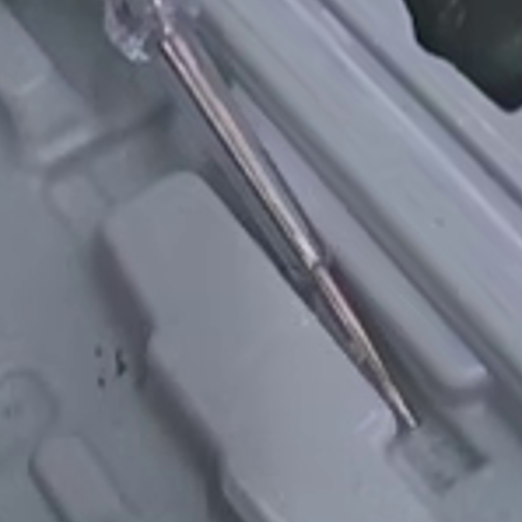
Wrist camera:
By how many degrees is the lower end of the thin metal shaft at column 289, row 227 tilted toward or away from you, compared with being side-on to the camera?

29 degrees toward me.

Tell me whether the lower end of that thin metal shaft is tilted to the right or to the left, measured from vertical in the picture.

To the right.

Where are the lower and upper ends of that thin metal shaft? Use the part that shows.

column 411, row 429 and column 165, row 23

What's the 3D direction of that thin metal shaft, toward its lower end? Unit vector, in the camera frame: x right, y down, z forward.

[0.45, 0.77, -0.46]

